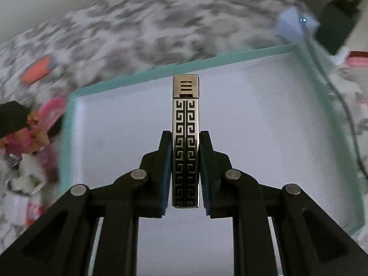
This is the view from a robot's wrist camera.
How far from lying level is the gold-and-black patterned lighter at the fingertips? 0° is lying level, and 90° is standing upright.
15 degrees
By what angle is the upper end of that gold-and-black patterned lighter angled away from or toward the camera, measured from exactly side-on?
away by 1 degree
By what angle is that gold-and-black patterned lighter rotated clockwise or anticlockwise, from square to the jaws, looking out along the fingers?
0 degrees
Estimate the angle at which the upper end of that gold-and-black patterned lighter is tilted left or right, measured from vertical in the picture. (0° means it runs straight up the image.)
0 degrees
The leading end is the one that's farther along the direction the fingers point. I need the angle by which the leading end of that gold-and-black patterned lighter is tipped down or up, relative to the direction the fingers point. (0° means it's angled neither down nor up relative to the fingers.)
up by 58 degrees
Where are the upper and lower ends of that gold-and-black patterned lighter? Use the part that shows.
(185, 74) and (184, 207)
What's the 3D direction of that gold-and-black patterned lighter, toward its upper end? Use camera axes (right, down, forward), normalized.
x=0.01, y=-1.00, z=0.03
